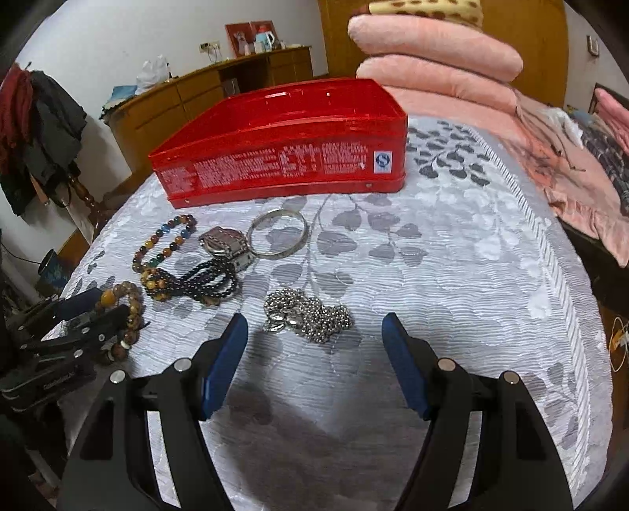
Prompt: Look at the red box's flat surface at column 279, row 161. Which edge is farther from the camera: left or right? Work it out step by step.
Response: Normal (right, down, forward): x=-0.08, y=0.76, z=-0.65
Result: Left.

